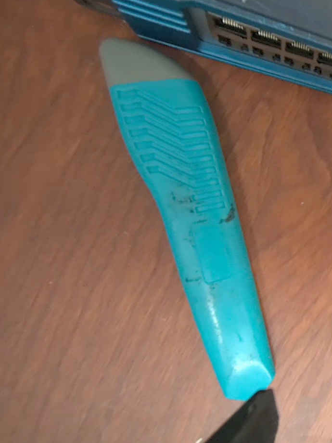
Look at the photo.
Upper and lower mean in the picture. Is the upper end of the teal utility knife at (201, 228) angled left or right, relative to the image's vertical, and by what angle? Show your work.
Ends: upper (141, 39); lower (254, 395)
Result: left by 18°
